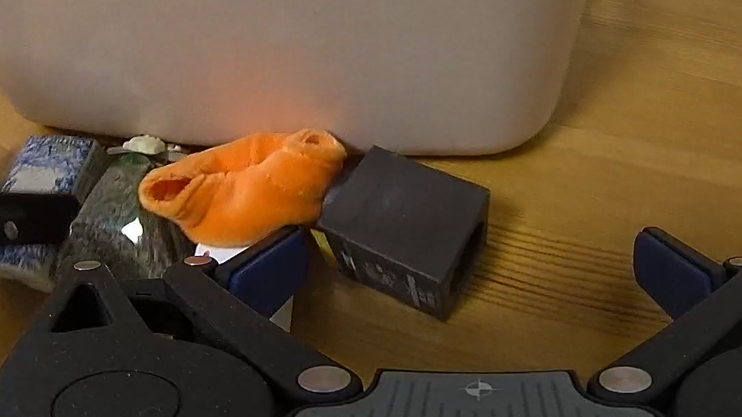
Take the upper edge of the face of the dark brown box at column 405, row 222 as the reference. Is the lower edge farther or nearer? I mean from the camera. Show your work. Normal (right, down, forward): (-0.11, -0.52, -0.85)
Result: nearer
